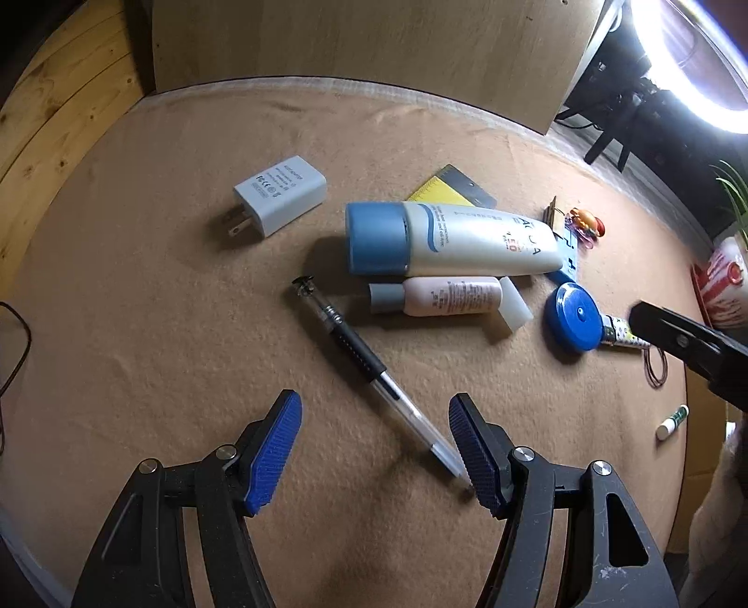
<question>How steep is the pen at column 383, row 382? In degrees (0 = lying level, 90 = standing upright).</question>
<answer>3 degrees</answer>
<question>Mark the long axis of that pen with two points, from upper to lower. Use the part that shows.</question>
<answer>column 297, row 277 and column 472, row 482</answer>
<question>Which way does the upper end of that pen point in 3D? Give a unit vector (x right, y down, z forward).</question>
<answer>x=-0.64, y=-0.75, z=0.17</answer>
